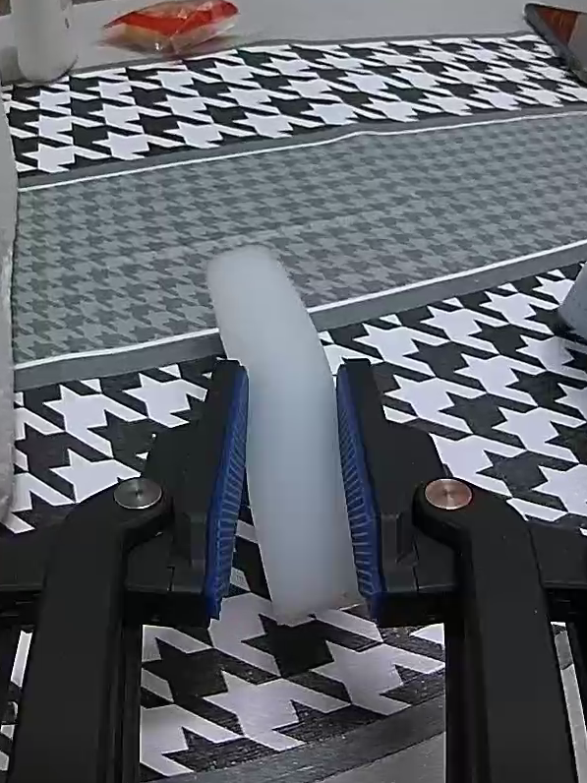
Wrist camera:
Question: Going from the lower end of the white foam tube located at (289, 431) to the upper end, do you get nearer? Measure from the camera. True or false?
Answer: False.

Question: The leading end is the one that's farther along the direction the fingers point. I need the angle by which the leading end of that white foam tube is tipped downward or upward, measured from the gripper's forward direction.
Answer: 27 degrees up.

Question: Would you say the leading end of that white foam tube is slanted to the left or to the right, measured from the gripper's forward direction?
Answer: Left.

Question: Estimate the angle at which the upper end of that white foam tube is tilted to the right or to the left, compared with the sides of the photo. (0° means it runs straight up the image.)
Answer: 10 degrees left.

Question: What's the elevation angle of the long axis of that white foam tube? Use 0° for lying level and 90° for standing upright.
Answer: 5 degrees.

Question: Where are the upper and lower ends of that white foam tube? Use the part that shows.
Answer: (258, 245) and (323, 616)

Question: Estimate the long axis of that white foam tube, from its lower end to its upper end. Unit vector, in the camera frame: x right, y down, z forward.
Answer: (-0.15, -0.85, 0.51)

